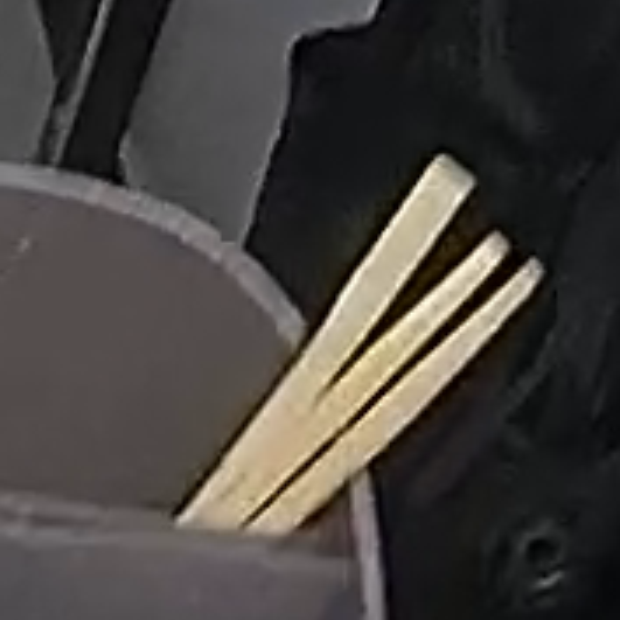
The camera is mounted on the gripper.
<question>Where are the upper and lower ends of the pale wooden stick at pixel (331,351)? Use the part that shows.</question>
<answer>(457,164) and (199,534)</answer>
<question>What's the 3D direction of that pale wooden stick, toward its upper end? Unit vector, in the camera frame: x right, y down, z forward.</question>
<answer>x=0.57, y=-0.79, z=-0.22</answer>
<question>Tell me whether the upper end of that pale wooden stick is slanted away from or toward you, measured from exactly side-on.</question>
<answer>Toward.</answer>
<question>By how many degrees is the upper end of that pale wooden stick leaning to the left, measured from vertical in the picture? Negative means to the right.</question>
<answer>-35</answer>
